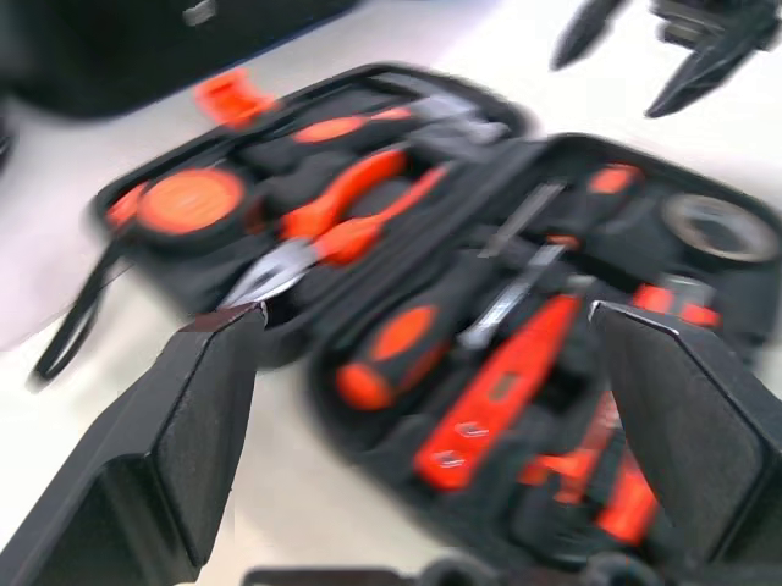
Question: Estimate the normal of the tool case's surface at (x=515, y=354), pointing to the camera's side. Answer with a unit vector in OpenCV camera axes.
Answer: x=0.09, y=-0.63, z=-0.77

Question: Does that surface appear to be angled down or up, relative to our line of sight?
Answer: up

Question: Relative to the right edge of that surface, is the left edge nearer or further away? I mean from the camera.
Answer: nearer

